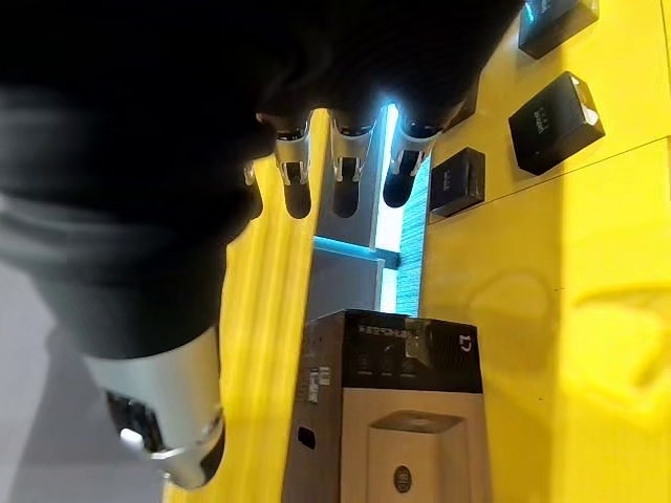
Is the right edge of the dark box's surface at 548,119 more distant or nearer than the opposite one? nearer
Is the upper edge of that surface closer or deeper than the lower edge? deeper
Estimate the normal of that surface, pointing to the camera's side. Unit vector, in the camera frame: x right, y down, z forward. x=-0.90, y=-0.10, z=-0.42
